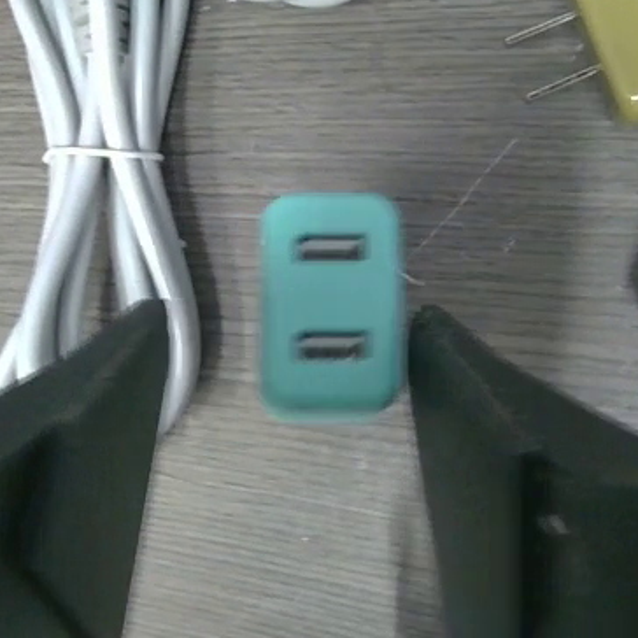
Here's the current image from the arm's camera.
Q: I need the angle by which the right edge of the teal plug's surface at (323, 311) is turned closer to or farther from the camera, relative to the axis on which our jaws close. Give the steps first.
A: Normal (right, down, forward): x=-0.02, y=0.07, z=-1.00
Line between the fingertips: x=1.00, y=0.00, z=0.03
Result: closer to the camera by 3°
